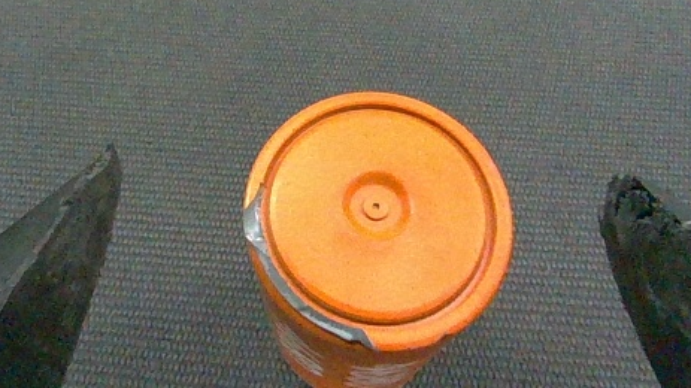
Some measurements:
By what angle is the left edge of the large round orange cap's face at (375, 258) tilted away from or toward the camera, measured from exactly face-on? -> 7 degrees toward
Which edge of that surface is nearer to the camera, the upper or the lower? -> lower
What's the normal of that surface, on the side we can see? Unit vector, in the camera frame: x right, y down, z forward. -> x=0.08, y=-0.37, z=-0.93
